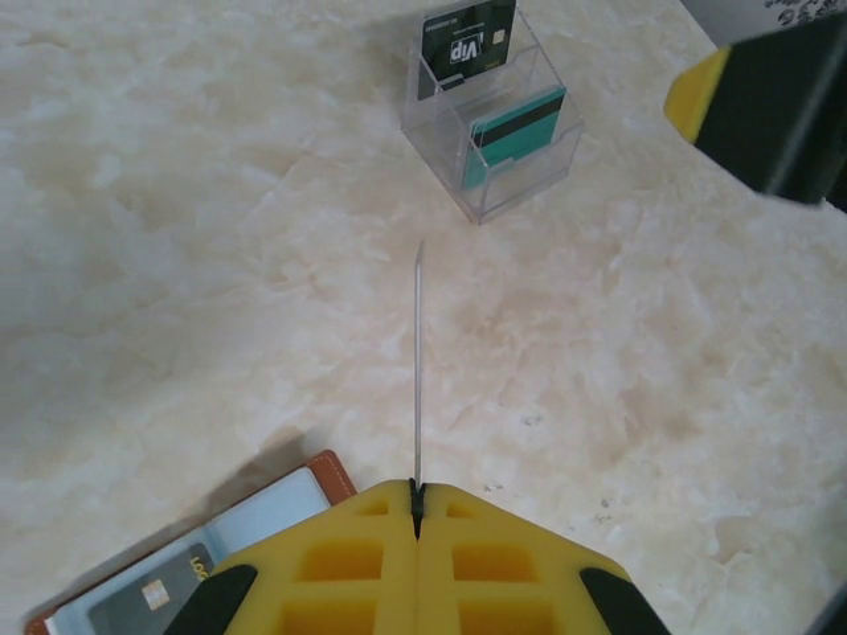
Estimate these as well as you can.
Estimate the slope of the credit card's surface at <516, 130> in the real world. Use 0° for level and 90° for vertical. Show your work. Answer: Normal (right, down, forward): [0.66, 0.57, -0.49]
Up: [0.29, -0.34, -0.89]
Result: 64 degrees.
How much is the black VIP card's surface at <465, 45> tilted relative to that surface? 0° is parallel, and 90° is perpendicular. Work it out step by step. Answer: Normal (right, down, forward): [0.65, 0.61, -0.46]
Other normal: [0.66, 0.57, -0.49]
Result: 3 degrees.
